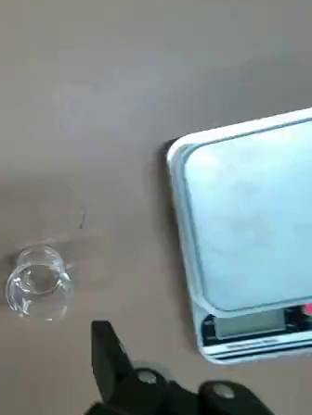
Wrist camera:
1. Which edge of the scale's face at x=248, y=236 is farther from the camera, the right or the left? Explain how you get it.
Normal (right, down, forward): (0.29, 0.19, -0.94)
Result: right
